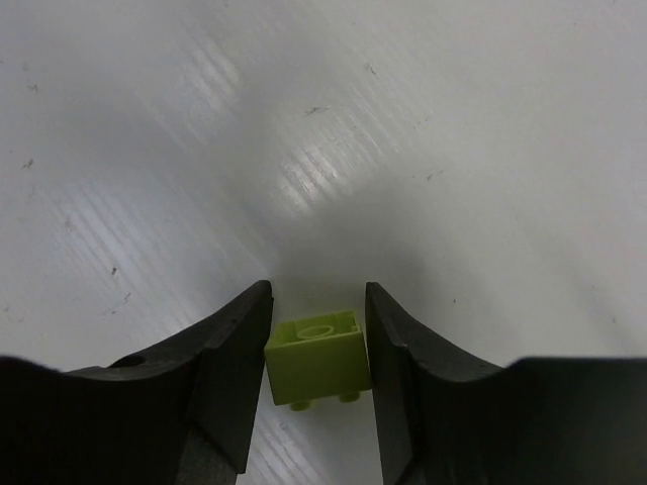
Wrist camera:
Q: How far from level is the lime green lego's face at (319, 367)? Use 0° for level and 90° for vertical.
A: 4°.
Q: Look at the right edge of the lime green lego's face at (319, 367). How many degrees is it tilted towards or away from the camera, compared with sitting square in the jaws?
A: Away by 3°.
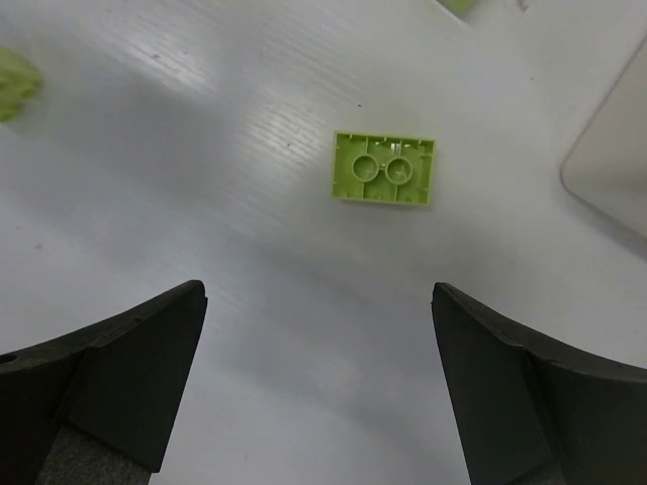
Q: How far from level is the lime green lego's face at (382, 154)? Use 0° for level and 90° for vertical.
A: 3°.
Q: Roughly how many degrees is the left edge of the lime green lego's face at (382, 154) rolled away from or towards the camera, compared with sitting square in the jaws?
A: Away by 1°.
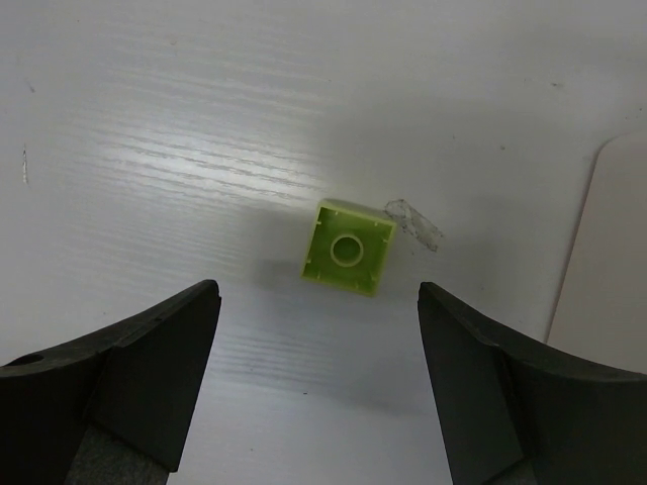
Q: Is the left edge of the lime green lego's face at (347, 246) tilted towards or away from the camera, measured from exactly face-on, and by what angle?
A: Away by 2°.
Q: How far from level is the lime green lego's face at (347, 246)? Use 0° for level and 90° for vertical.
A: 11°.
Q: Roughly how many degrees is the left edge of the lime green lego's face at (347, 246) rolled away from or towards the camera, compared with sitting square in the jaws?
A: Away by 4°.
